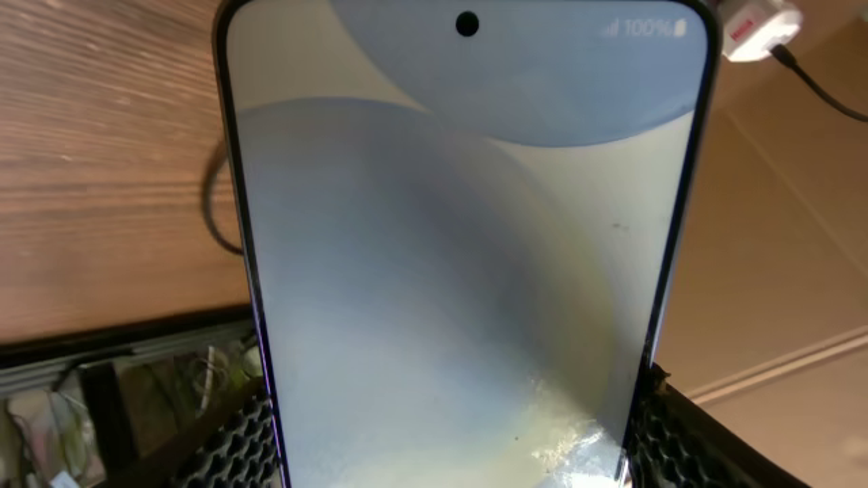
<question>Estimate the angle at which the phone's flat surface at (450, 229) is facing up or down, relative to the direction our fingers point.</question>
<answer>7° up</answer>
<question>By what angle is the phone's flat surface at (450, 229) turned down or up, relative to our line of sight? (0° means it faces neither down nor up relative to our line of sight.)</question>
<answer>17° down</answer>
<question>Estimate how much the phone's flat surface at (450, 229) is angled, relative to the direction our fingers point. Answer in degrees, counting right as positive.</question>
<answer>1</answer>
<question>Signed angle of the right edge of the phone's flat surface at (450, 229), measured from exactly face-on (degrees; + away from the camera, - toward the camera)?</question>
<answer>3</answer>
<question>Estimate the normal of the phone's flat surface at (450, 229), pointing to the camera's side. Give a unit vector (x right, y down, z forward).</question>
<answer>(0.01, 0.32, -0.95)</answer>
